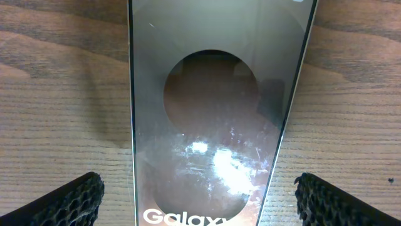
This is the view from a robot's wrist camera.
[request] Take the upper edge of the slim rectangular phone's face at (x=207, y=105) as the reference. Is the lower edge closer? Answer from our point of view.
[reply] nope
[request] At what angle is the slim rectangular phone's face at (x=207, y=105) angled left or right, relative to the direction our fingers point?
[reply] 0 deg
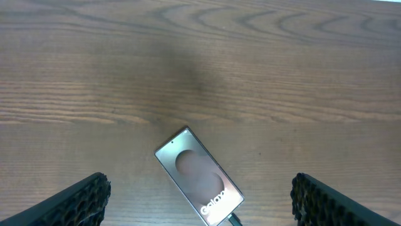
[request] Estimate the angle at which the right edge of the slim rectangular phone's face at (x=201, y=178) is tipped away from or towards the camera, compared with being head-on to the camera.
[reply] away by 5 deg
